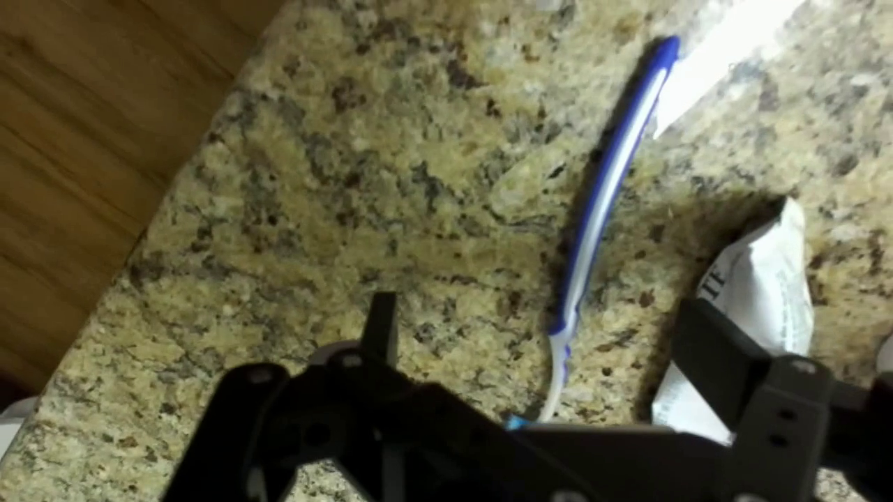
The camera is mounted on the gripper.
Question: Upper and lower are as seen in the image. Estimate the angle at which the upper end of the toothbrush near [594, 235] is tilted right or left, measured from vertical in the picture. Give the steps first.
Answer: Ends: upper [658, 33]; lower [535, 419]
Result: Right by 18 deg

